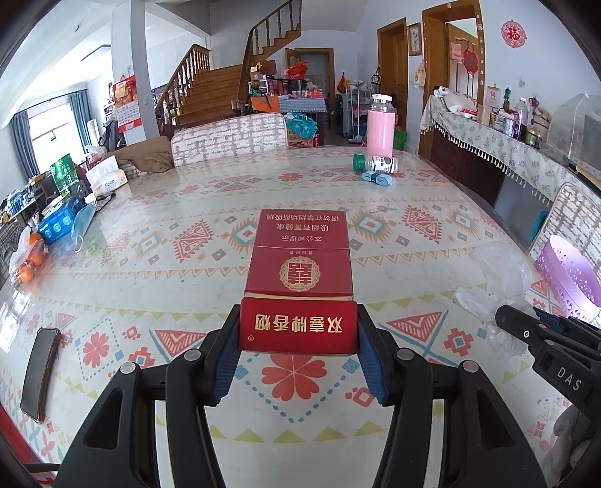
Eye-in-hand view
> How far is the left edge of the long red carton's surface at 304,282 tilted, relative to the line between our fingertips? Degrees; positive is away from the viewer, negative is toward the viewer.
-1
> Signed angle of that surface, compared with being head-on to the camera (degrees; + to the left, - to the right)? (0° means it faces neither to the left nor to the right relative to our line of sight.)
-3
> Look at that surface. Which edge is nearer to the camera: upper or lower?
Lower.
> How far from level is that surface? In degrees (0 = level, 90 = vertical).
14°.
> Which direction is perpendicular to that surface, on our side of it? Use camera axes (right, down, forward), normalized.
x=0.04, y=-0.61, z=-0.79
